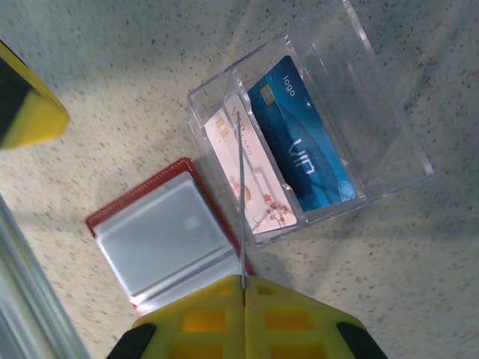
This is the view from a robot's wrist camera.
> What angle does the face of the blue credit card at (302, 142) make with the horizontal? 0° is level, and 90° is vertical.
41°
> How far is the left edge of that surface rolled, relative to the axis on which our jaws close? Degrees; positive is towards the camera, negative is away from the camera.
-46
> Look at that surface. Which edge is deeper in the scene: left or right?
left
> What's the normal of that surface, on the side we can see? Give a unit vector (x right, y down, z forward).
[-0.72, 0.29, -0.63]
